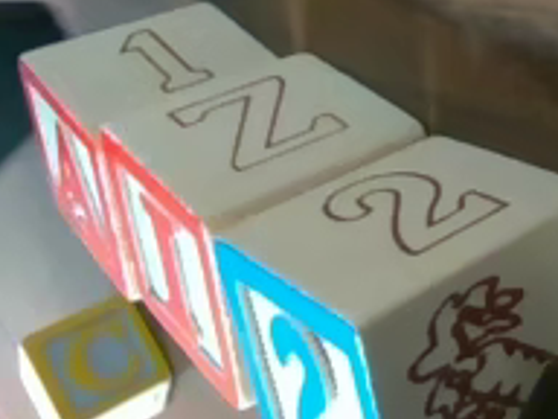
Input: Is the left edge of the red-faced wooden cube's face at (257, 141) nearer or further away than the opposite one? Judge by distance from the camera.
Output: Further away
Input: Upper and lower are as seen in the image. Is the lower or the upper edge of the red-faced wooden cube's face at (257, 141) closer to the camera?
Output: Lower
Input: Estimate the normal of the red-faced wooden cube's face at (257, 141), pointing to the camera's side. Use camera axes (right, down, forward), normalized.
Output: (-0.15, -0.82, -0.56)
